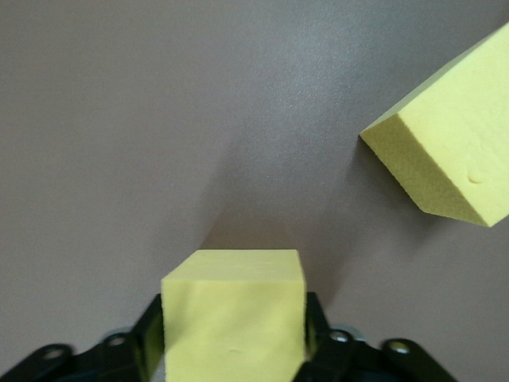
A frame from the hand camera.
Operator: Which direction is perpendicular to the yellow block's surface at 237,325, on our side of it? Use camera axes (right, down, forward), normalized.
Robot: (-0.06, 0.02, -1.00)
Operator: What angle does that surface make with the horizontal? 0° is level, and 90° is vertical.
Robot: 2 degrees
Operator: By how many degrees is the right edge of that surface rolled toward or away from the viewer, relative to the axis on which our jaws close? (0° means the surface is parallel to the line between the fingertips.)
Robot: toward by 4 degrees
